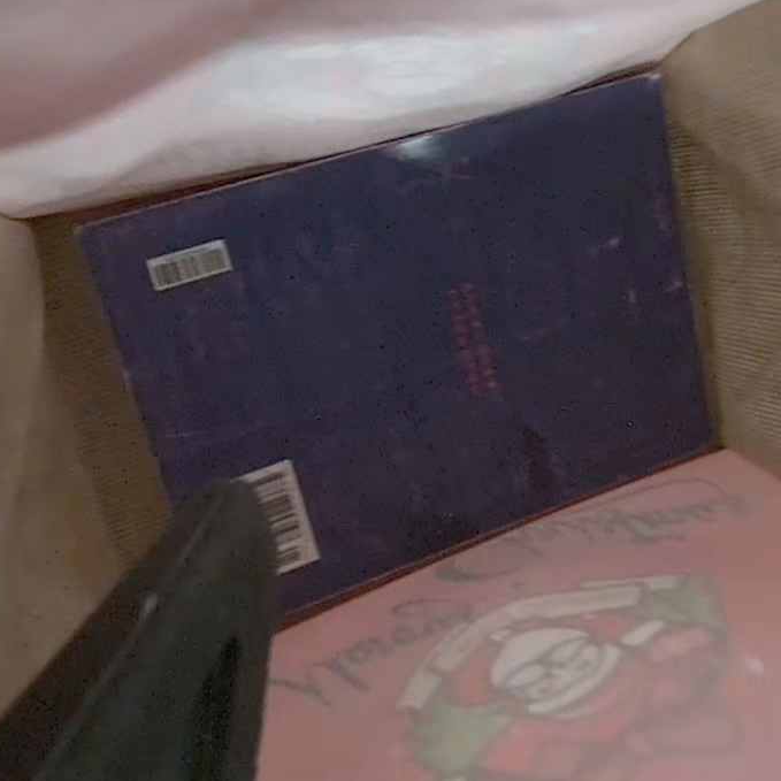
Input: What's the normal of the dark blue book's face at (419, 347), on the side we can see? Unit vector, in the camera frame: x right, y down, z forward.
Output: (0.22, 0.30, -0.93)
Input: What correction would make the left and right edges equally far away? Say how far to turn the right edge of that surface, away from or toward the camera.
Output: turn it toward the camera by 15°
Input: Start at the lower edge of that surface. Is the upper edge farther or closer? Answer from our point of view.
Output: closer
